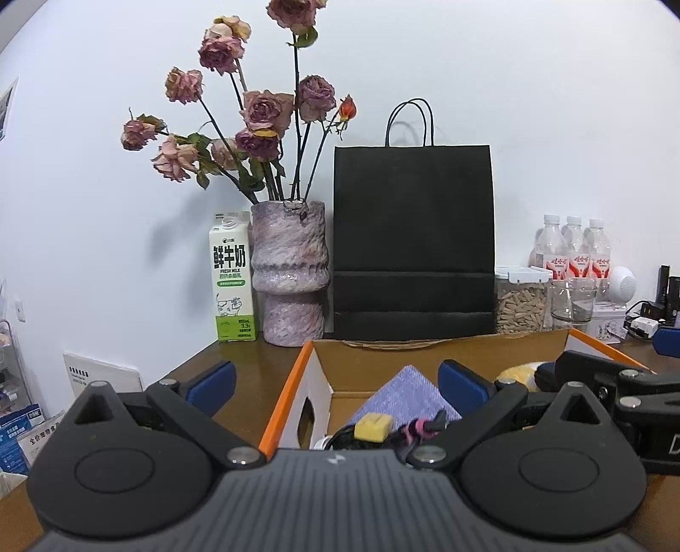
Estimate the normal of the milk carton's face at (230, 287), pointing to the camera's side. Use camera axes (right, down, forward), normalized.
[0.11, 0.11, -0.99]
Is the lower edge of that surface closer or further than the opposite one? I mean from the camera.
further
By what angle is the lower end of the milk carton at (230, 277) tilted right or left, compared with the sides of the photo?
right by 2 degrees
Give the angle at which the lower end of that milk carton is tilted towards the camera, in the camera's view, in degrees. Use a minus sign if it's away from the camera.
-6
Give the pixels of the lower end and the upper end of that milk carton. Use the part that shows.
(234, 341) and (229, 212)
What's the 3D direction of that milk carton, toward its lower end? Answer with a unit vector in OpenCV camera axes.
[0.00, 1.00, 0.10]
